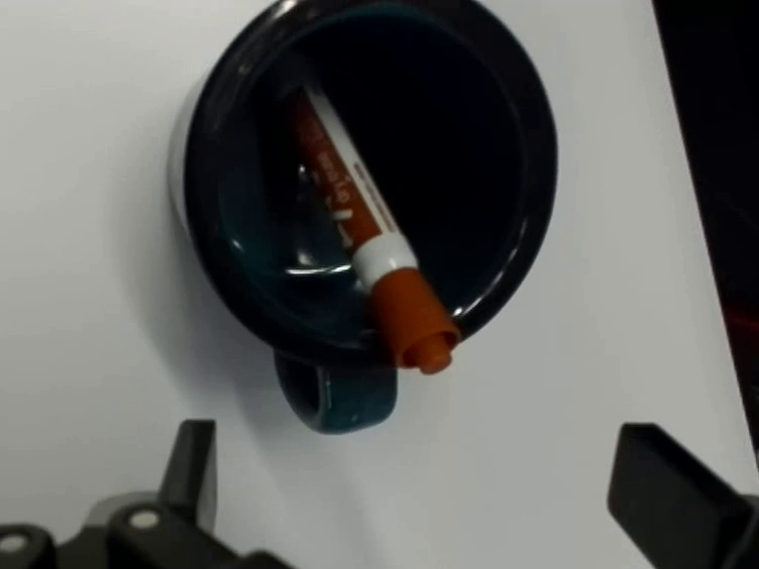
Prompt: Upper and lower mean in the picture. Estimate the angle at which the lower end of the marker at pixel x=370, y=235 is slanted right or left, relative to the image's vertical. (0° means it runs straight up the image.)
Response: 25 degrees right

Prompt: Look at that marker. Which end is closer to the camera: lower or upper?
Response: lower

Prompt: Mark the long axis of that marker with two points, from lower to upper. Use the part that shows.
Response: x=436, y=373 and x=302, y=91

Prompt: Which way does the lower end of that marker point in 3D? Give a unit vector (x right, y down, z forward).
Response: (0.37, 0.80, -0.47)

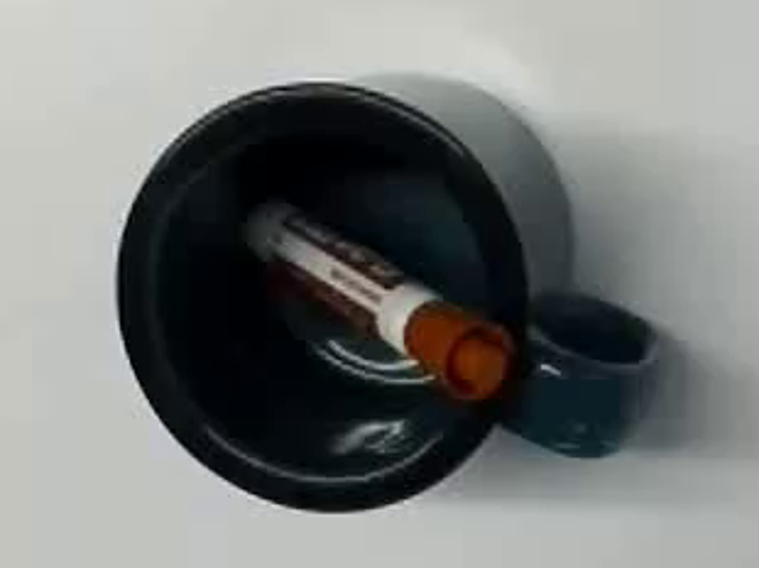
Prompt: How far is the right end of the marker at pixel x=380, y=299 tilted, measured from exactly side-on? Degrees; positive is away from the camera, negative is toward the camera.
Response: -53

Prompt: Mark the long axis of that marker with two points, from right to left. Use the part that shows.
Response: x=509, y=379 and x=248, y=217

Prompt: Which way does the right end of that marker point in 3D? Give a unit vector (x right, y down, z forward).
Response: (0.52, 0.31, -0.80)

